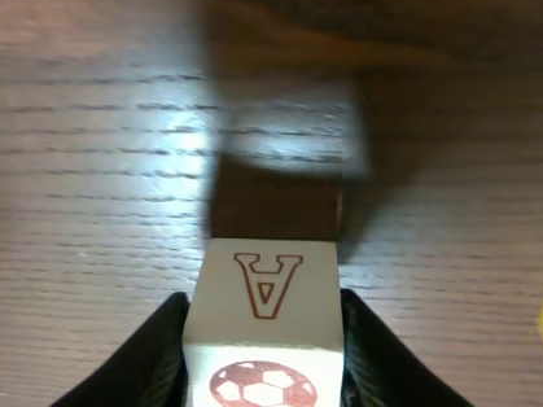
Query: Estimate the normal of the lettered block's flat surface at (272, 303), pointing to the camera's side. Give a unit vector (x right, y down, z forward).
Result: (-0.03, -0.82, -0.57)
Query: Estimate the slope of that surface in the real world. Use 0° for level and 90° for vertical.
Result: 89°.
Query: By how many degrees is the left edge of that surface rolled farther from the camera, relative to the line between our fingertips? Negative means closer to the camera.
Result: 3
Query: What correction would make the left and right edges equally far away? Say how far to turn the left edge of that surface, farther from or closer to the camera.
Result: Turn it closer to the camera by 2°.
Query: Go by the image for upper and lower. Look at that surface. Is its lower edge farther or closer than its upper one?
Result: Closer.
